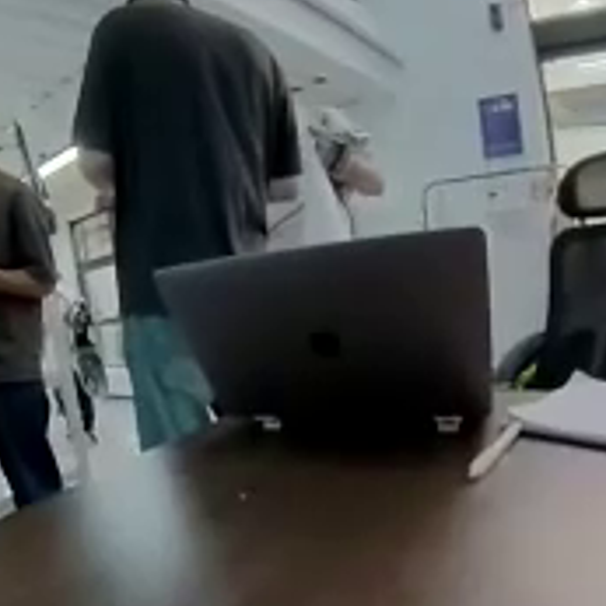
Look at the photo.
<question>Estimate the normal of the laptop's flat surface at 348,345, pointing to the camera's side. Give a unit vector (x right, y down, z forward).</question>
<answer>(-0.19, 0.62, -0.76)</answer>
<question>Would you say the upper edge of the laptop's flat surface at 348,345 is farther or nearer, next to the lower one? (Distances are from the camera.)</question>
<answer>nearer</answer>
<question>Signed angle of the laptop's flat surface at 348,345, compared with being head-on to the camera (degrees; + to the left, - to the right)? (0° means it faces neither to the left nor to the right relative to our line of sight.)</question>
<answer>11</answer>
